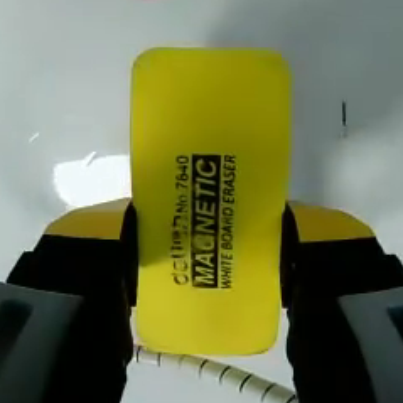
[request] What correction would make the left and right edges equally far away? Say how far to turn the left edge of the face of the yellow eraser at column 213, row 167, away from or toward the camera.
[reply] turn it 2° away from the camera
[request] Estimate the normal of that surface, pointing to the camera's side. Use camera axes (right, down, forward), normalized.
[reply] [0.01, 0.19, -0.98]
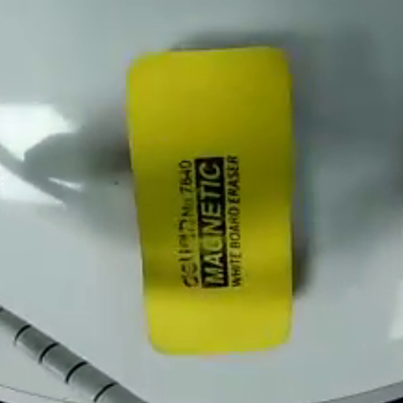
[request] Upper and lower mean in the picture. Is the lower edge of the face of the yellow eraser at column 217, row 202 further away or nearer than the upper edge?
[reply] further away
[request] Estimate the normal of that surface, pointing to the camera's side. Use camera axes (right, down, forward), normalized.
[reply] [-0.01, 0.33, -0.94]
